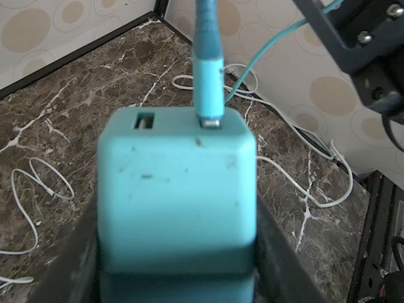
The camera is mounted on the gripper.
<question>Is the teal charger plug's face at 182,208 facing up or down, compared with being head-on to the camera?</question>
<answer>Down.</answer>
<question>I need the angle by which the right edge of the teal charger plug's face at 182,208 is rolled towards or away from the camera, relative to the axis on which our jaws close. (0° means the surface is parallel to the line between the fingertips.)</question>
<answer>0 degrees.</answer>
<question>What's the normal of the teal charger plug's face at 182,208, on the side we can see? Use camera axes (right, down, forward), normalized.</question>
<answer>x=0.10, y=0.39, z=-0.92</answer>
